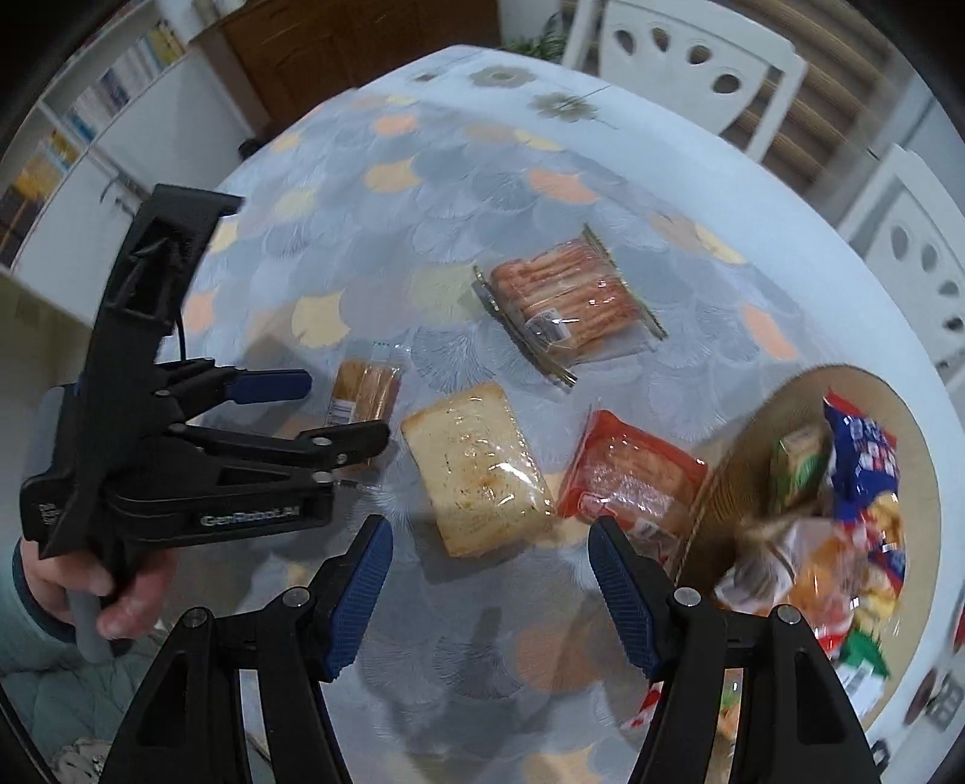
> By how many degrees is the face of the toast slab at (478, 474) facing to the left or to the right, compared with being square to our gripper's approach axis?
7 degrees left
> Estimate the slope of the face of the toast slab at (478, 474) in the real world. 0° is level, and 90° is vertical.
2 degrees
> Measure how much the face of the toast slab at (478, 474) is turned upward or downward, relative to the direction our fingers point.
28 degrees up
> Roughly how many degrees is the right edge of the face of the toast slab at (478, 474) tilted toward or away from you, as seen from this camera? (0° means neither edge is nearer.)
7 degrees toward
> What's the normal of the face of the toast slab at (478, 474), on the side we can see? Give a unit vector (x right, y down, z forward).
x=-0.11, y=-0.31, z=-0.94
